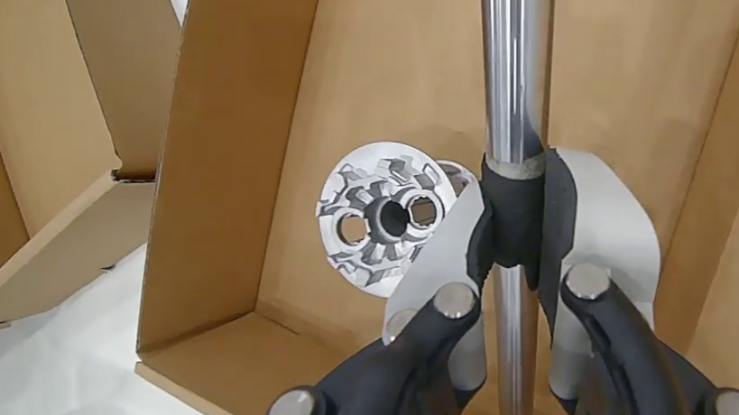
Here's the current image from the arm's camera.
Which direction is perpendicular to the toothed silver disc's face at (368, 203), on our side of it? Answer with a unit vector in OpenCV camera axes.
(-0.38, 0.16, -0.91)

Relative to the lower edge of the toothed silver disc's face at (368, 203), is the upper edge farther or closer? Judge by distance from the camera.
Closer

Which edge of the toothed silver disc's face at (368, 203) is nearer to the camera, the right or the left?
Right

